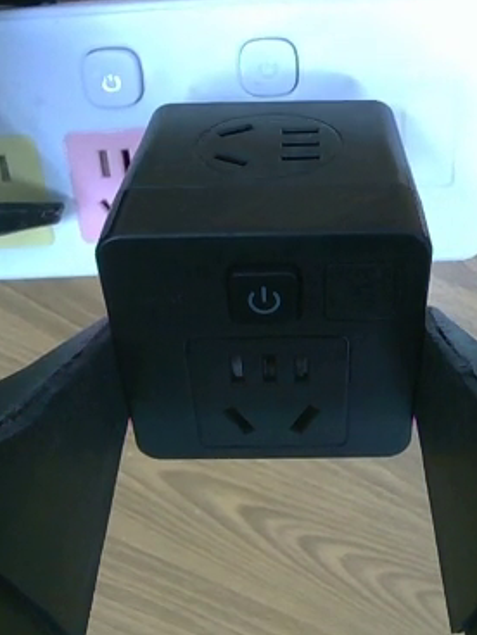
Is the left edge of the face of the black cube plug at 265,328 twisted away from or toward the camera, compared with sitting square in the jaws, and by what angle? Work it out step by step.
Normal (right, down, forward): x=-0.05, y=0.60, z=-0.80
Line between the fingertips: x=1.00, y=-0.01, z=-0.09
Result: 1° toward the camera
